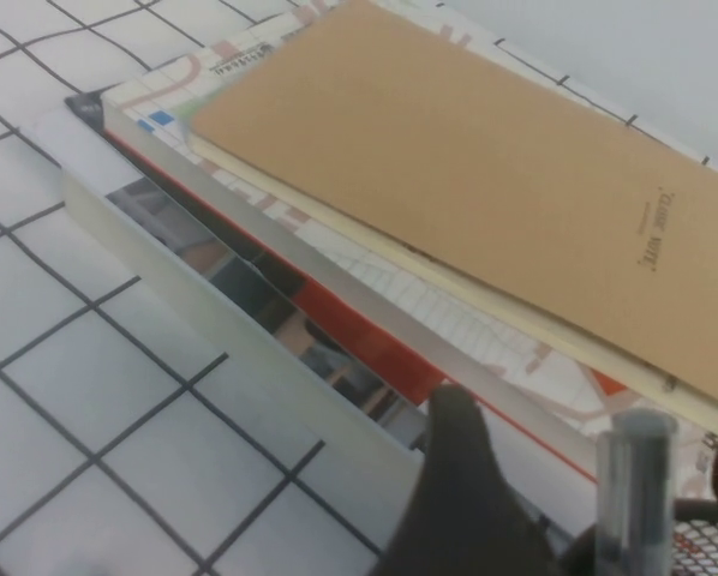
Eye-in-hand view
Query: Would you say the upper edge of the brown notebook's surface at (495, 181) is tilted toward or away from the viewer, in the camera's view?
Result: away from the viewer
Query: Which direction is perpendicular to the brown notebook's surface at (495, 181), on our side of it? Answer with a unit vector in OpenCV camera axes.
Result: x=0.25, y=-0.67, z=-0.70
